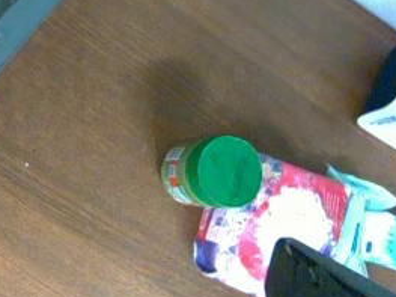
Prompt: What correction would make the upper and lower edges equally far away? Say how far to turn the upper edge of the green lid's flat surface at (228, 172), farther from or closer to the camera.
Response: Turn it closer to the camera by 1 degree

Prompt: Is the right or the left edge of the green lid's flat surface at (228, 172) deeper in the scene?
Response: Right

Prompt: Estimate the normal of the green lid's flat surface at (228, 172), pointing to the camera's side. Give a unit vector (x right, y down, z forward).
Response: [0.46, -0.06, -0.89]

